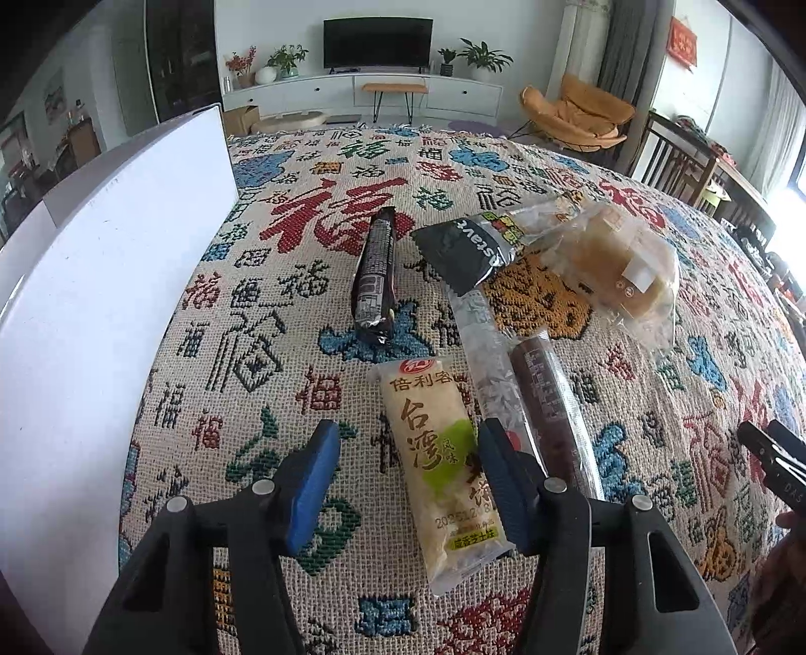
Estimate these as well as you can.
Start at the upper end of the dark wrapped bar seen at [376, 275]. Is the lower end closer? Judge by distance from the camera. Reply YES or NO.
YES
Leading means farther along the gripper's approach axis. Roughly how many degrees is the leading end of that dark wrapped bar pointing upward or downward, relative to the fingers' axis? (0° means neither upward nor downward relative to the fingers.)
41° up.
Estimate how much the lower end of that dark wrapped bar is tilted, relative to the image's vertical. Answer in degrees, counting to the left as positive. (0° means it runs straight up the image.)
5
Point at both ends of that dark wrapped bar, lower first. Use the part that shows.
[370, 346] and [383, 205]
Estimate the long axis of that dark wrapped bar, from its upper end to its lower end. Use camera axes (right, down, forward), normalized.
(0.00, 0.80, -0.60)
